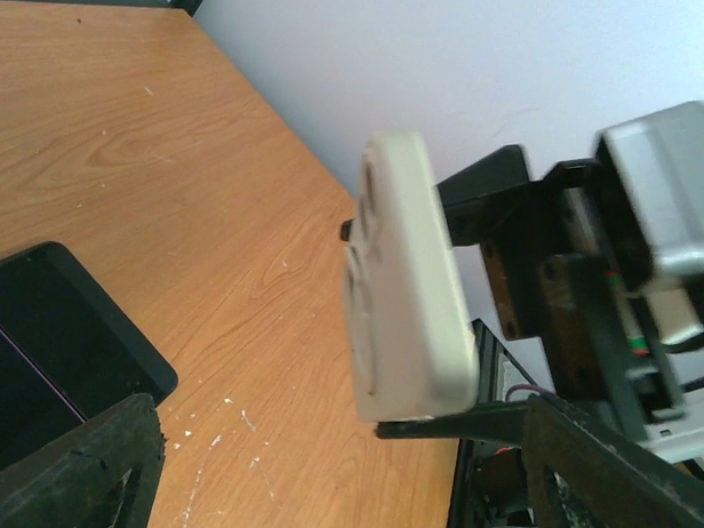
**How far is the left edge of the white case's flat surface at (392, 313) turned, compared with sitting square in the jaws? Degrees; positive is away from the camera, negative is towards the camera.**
79

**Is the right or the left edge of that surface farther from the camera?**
Left.

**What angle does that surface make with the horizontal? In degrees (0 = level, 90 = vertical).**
53 degrees.

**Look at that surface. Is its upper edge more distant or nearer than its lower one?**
Nearer.

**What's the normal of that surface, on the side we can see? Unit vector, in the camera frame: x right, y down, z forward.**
[-0.98, 0.09, -0.19]

